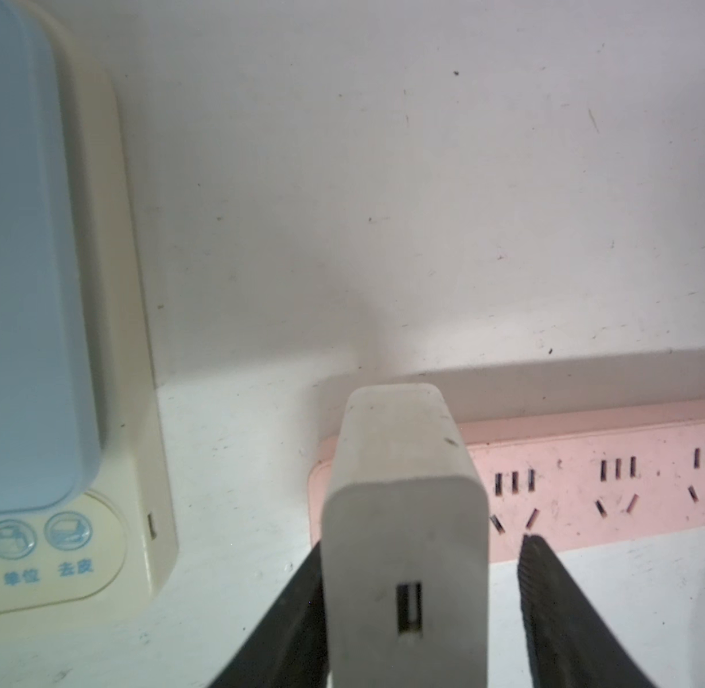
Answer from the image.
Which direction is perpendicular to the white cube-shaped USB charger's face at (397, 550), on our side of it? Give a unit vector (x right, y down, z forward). [-0.05, 0.18, -0.98]
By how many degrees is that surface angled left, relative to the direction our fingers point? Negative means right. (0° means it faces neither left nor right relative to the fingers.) -10
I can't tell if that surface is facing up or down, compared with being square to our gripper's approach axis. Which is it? Up
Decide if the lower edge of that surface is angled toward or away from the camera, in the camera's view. Away from the camera
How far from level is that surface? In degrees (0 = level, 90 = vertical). 3 degrees
